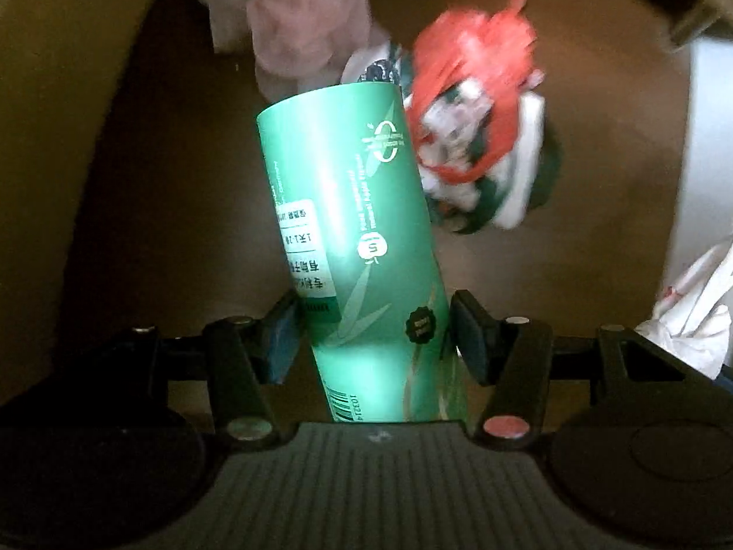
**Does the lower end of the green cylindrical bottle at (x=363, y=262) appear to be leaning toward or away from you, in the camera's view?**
away

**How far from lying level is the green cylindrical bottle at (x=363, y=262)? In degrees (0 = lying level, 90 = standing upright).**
2 degrees

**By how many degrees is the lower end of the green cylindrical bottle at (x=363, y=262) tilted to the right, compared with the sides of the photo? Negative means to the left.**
12

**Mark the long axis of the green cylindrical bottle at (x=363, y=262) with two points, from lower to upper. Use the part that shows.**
(x=402, y=434) and (x=328, y=87)

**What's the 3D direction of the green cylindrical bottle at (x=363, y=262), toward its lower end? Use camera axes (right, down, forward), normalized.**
x=0.21, y=0.96, z=0.18

